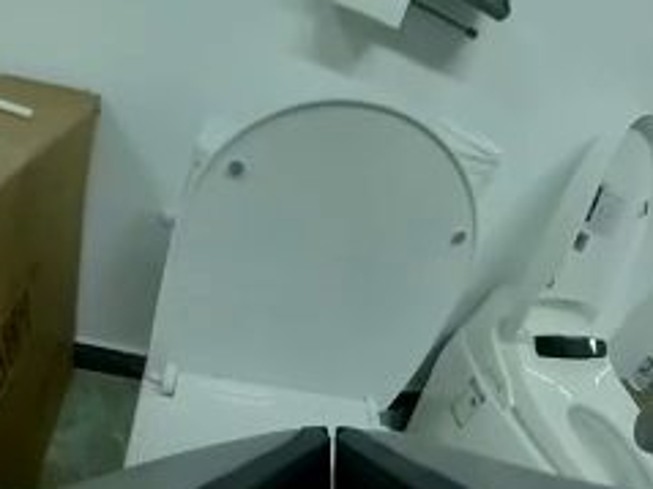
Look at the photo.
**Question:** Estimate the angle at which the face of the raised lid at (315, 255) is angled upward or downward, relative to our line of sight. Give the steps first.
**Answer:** Normal (right, down, forward): x=0.19, y=0.44, z=-0.88
Result: Down by 28 deg

